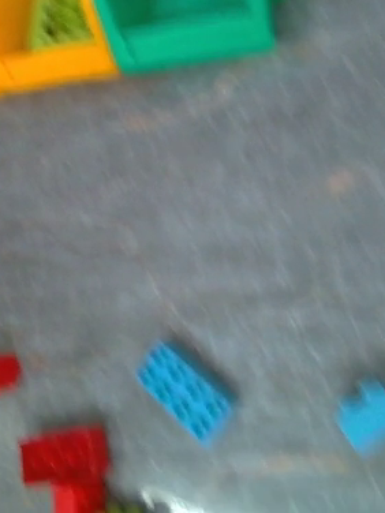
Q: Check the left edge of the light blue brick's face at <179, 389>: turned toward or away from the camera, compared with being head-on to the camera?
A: Away.
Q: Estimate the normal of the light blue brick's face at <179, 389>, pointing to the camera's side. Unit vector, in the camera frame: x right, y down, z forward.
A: x=-0.38, y=-0.15, z=-0.91
